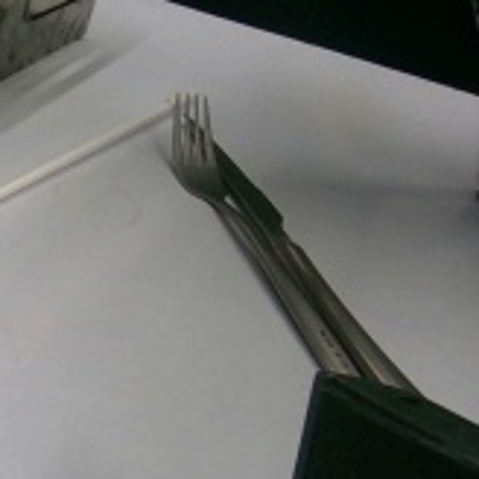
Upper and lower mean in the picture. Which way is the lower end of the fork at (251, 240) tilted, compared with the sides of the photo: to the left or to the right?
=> to the right
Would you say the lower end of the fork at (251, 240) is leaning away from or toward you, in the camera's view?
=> toward me
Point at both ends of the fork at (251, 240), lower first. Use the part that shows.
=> (347, 379) and (160, 109)
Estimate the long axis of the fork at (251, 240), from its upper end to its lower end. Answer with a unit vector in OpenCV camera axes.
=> (0.40, 0.62, -0.68)
